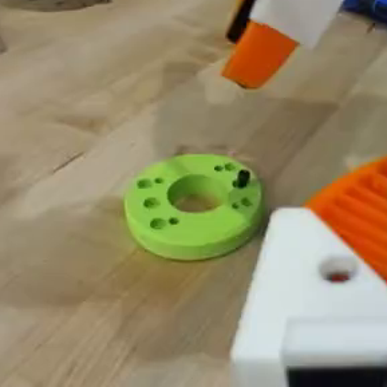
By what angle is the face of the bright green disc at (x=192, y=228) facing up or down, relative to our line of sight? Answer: 41 degrees up
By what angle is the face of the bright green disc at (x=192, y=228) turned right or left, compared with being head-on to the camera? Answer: 3 degrees left
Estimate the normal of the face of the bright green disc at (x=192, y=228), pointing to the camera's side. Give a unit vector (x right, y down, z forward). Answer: [-0.03, -0.71, -0.70]
